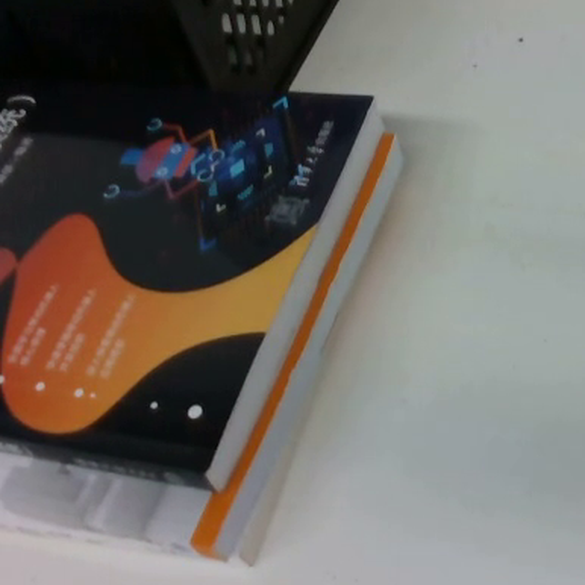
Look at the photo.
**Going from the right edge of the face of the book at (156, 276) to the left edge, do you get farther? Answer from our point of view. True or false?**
true

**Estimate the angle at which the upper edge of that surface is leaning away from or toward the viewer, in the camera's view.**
41° away

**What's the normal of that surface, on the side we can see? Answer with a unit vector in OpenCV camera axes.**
x=-0.26, y=-0.60, z=-0.76

